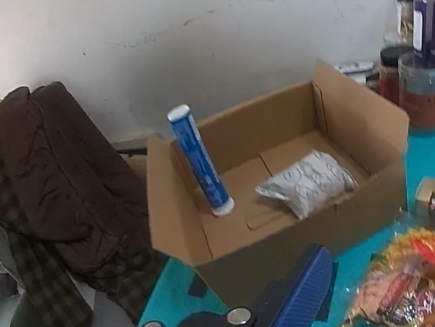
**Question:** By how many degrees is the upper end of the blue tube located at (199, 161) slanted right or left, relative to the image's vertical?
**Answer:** 26° left

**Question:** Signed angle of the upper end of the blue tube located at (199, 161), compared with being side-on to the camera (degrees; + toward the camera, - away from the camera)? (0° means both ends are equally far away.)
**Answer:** 26

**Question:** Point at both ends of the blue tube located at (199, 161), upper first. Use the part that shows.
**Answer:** (175, 107) and (226, 214)

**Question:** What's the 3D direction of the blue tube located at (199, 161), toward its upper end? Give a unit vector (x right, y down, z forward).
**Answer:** x=-0.40, y=-0.80, z=-0.45

